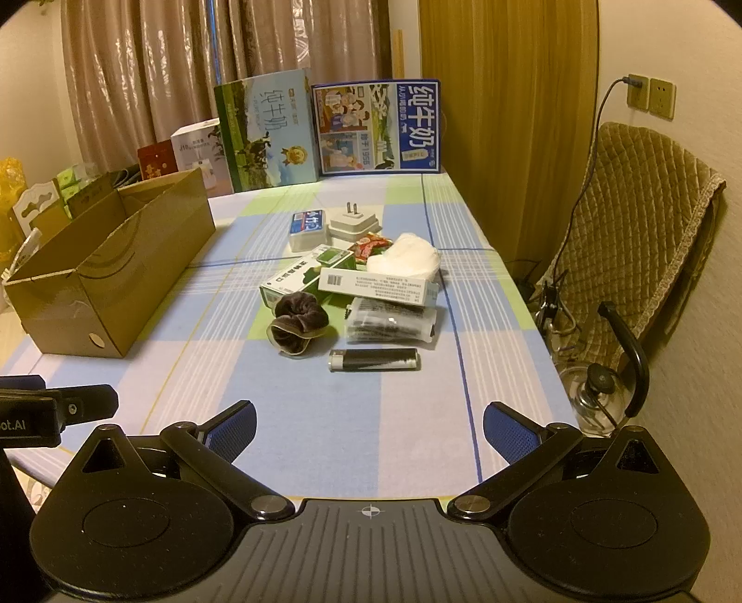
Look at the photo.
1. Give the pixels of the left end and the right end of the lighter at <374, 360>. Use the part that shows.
<328, 360> and <420, 359>
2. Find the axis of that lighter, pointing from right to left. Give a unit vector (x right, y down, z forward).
(-1.00, 0.03, 0.08)
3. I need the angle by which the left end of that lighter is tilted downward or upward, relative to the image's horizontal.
Downward by 1 degree
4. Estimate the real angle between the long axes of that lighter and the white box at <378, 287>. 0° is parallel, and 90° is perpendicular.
26 degrees
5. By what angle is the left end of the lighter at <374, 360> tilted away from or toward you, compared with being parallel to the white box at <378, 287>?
Toward me by 21 degrees
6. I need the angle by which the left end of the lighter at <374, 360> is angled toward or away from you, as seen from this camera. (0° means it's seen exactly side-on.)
Away from me by 4 degrees
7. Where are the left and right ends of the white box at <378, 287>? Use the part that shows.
<318, 278> and <437, 297>
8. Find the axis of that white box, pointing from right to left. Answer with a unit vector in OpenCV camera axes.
(-0.87, -0.16, 0.47)
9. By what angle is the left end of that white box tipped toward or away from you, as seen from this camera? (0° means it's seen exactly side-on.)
Away from me by 28 degrees
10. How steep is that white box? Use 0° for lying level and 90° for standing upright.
6 degrees
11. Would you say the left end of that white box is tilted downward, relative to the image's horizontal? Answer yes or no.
No
